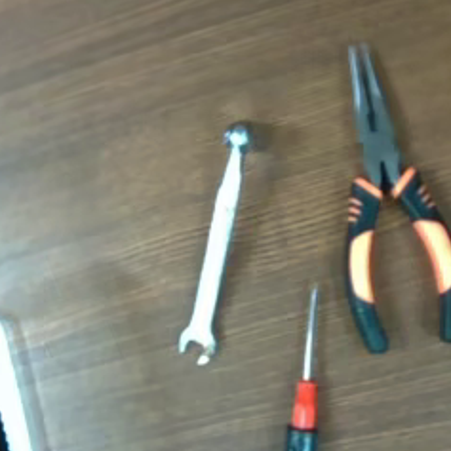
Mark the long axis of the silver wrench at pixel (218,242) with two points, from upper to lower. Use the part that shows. (243,123) and (193,363)
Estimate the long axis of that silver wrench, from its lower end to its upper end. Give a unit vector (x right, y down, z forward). x=0.20, y=-0.97, z=-0.13
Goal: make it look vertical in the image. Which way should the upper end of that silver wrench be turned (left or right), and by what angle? Turn it 12° left
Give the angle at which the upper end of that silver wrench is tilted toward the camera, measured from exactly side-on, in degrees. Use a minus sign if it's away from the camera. 9
